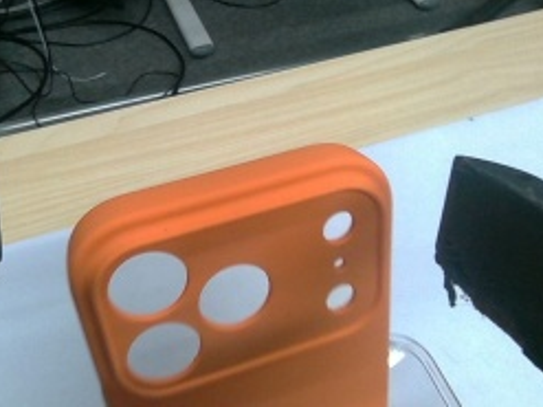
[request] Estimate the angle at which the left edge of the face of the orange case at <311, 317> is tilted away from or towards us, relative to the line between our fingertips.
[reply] Towards by 12°.
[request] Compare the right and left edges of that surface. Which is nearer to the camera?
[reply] Left.
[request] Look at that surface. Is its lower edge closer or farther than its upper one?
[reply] Farther.
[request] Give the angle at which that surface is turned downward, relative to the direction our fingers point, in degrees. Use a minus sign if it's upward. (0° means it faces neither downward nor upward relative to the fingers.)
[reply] 3
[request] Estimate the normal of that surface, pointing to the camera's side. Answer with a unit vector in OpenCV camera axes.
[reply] (0.38, 0.46, -0.81)
